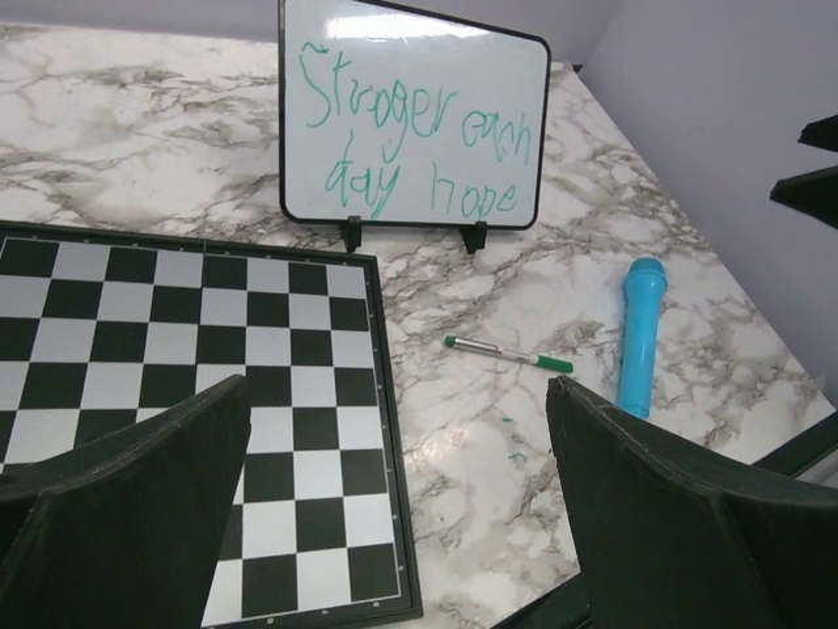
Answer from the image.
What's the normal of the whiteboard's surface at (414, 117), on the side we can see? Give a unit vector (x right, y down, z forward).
[0.41, 0.20, -0.89]

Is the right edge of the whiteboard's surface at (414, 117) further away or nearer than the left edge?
Further away

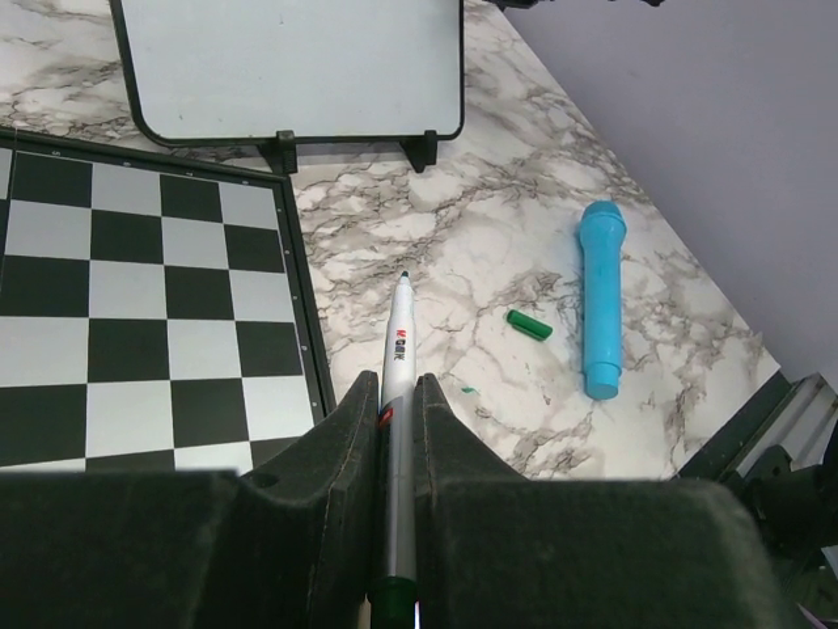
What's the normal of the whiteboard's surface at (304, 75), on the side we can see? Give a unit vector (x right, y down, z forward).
[0.67, 0.21, -0.71]

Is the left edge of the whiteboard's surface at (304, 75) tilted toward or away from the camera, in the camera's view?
Toward the camera

